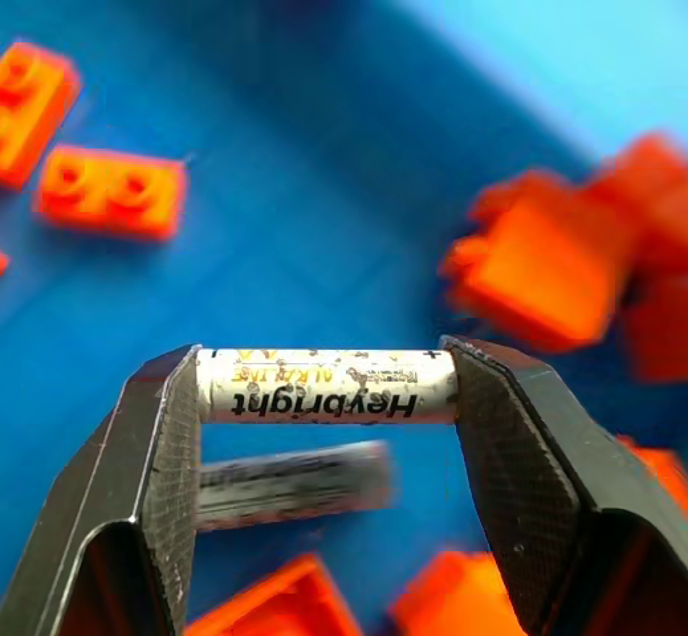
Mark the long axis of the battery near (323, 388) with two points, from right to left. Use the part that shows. (456, 385) and (195, 391)
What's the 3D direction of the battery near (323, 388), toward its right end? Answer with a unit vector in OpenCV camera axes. x=1.00, y=-0.03, z=0.08
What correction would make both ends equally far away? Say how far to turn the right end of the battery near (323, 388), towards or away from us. Turn it 2 degrees towards us
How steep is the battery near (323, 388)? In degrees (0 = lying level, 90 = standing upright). 4 degrees
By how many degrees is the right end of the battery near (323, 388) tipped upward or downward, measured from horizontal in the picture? 1 degree up
